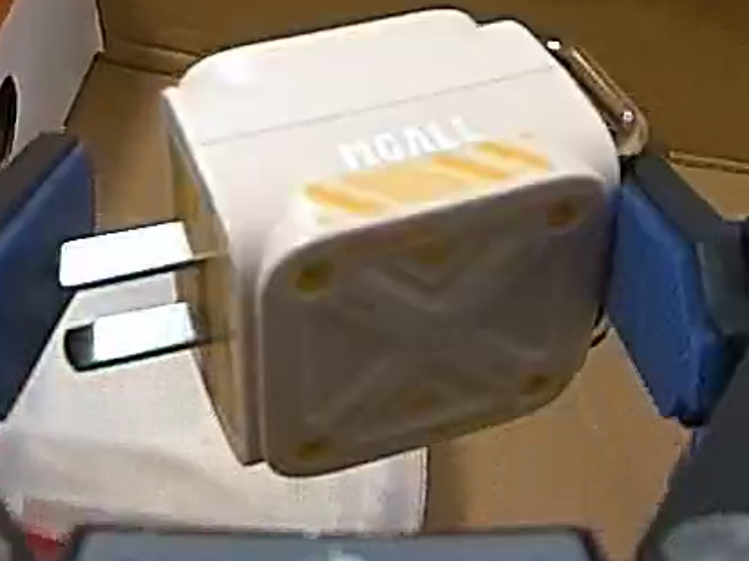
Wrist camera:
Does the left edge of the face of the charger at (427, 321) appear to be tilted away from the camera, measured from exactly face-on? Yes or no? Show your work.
Normal (right, down, forward): [0.30, 0.68, -0.67]
Result: no

